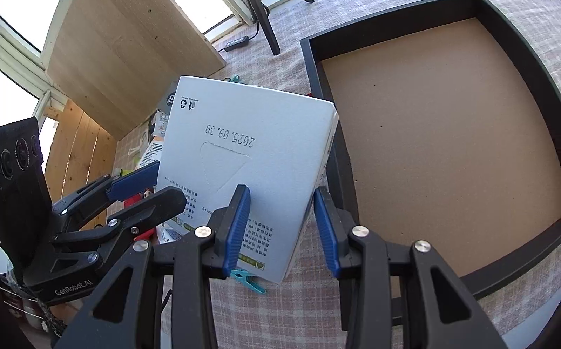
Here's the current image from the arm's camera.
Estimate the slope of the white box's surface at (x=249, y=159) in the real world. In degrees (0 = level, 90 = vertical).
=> 22°
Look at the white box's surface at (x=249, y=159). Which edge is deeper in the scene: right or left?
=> Left
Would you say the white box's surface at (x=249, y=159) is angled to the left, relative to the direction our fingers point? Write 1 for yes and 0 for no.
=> 1
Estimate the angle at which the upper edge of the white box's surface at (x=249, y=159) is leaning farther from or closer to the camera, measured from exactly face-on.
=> 3° closer
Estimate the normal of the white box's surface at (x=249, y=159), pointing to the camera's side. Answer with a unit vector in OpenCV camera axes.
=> x=-0.34, y=0.12, z=-0.93
